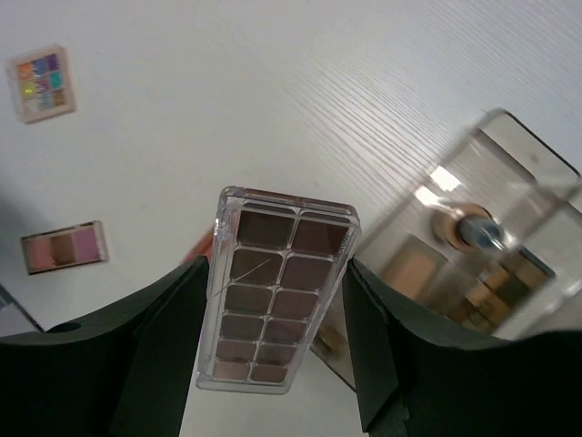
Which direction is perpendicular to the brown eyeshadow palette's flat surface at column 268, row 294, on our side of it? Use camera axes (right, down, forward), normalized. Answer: x=0.00, y=0.53, z=-0.85
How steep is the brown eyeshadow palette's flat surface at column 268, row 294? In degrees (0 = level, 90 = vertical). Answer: 31 degrees
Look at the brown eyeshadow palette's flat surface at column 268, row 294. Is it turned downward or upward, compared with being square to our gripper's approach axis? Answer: upward
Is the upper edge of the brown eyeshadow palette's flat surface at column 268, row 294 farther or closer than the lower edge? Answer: closer
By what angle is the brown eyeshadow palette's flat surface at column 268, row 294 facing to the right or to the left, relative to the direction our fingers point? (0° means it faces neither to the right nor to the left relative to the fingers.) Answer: 0 degrees
